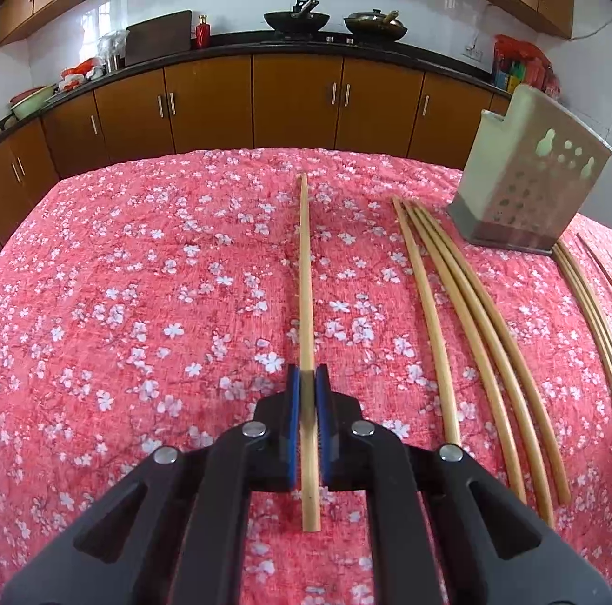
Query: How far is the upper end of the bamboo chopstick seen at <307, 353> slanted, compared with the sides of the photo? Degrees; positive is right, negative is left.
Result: -1
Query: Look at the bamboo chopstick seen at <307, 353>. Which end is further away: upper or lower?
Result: upper
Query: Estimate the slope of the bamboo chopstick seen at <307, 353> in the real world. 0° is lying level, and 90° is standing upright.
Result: 1°
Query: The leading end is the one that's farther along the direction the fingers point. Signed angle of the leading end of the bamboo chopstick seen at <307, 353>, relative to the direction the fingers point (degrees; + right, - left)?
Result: -1
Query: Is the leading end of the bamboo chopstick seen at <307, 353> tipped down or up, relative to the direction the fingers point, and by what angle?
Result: 36° up
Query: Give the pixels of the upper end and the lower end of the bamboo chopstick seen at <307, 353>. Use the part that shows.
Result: <303, 173> and <310, 531>
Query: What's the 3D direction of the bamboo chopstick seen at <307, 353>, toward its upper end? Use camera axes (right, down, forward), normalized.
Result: (-0.02, -0.78, 0.63)
